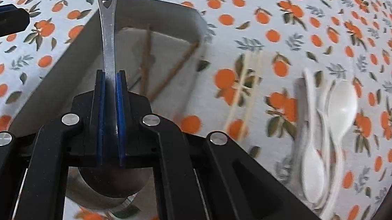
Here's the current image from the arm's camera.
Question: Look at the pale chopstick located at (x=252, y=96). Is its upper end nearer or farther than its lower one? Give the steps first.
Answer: Ends: upper (x=260, y=50); lower (x=239, y=141)
Axis, lower to upper (right, down, forward): x=0.34, y=-0.86, z=0.38
Result: Farther

